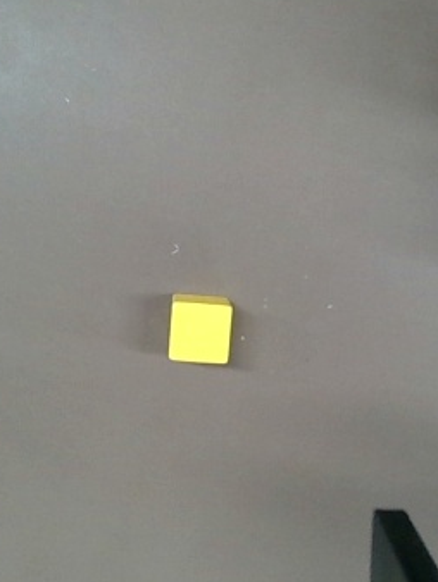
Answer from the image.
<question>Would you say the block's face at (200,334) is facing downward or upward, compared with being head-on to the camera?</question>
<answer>Down</answer>
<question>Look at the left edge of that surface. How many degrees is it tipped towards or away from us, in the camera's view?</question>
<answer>Away by 2 degrees</answer>
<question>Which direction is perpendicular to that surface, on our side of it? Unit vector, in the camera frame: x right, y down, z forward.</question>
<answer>x=0.00, y=0.11, z=-0.99</answer>
